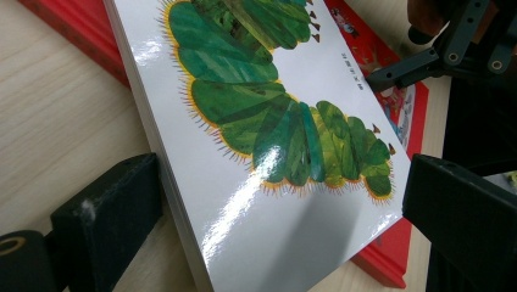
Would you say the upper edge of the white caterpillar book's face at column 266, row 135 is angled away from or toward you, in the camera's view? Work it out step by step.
Normal (right, down, forward): (0.47, -0.32, -0.82)
Result: away
